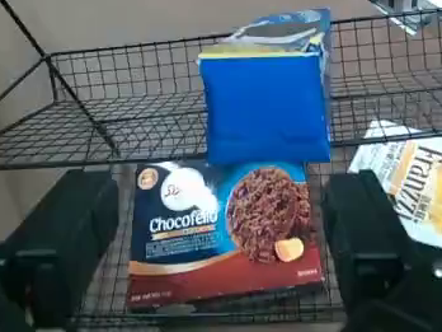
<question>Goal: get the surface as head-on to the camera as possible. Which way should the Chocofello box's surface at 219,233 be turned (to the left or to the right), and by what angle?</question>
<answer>Turn it 14° to the right</answer>
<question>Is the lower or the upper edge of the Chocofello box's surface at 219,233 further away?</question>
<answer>The upper edge</answer>
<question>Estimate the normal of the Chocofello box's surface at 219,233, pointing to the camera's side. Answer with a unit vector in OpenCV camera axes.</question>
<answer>[-0.22, -0.46, -0.86]</answer>
